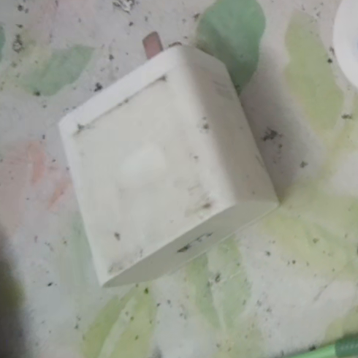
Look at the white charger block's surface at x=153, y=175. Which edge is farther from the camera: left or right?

Left.

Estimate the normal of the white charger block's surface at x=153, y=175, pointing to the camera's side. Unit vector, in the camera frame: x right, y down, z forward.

[-0.60, -0.08, -0.80]

